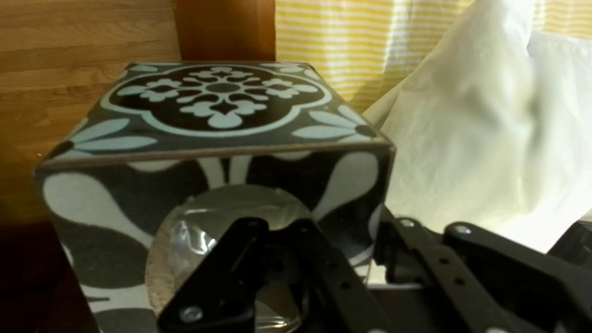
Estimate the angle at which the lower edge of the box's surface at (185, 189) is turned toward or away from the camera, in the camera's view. Away by 34 degrees
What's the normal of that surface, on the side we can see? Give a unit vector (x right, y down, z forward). [0.19, 0.50, -0.84]
